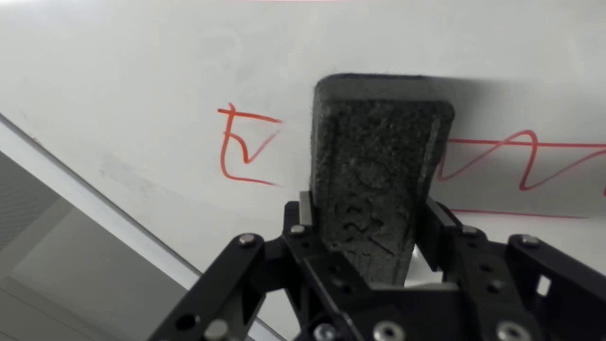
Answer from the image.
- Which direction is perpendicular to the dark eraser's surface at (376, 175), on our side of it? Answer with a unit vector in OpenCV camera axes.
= x=-0.01, y=0.46, z=-0.89
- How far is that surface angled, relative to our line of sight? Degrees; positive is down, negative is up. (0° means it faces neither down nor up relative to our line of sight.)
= 29
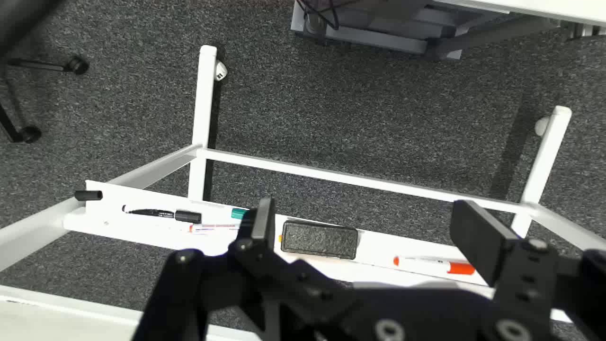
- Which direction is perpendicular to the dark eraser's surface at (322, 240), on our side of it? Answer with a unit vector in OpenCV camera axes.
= x=-0.02, y=-0.11, z=-0.99
